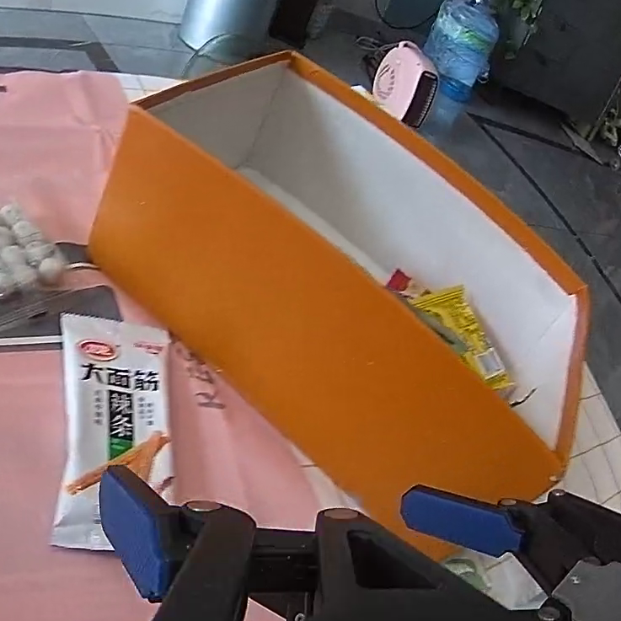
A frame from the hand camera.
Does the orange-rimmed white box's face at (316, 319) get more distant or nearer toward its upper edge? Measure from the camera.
nearer
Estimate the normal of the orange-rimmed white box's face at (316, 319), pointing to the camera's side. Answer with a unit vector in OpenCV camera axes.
(-0.42, 0.44, -0.79)
